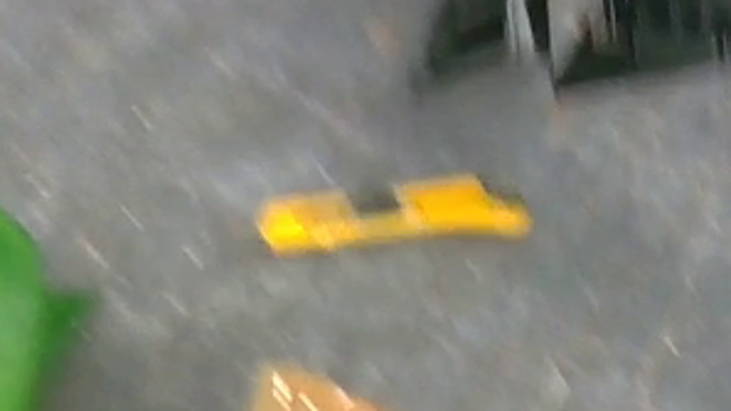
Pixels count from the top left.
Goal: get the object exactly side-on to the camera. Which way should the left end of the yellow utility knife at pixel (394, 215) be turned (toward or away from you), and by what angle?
Turn it away from me by 18°
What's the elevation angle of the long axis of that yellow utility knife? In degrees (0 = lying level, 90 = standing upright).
1°
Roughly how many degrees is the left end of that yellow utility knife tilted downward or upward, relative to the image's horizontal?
Down by 6°
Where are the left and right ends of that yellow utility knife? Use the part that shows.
(259, 230) and (529, 200)
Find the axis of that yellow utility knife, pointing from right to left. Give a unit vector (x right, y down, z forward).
(-0.96, 0.10, -0.27)
